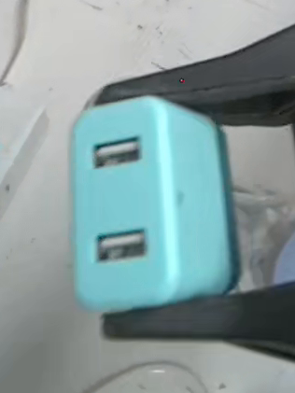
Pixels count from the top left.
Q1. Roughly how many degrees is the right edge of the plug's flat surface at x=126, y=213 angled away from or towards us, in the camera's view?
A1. 27° towards

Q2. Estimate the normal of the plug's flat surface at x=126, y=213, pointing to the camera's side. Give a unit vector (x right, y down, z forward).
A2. [-0.43, -0.03, -0.90]

